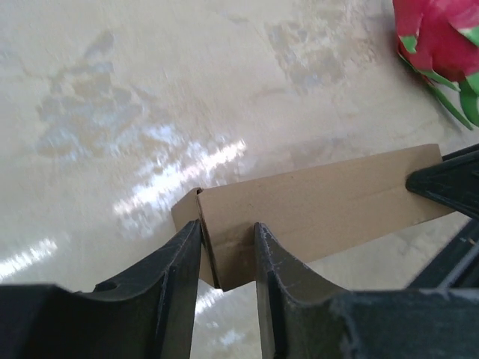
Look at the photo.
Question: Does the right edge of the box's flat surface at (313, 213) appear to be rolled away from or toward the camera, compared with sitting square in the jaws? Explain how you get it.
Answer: Normal (right, down, forward): x=0.34, y=-0.17, z=-0.93
Line between the fingertips: x=1.00, y=0.00, z=0.00
Result: away

